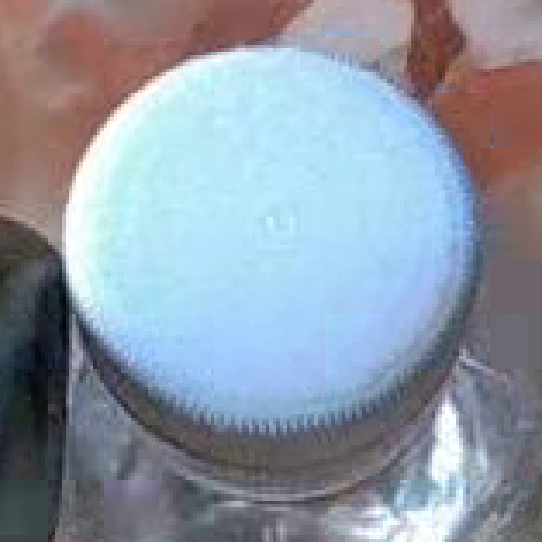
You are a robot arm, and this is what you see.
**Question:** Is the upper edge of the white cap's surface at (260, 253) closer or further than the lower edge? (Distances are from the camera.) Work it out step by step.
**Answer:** Normal (right, down, forward): [-0.01, -0.36, -0.93]
Result: further

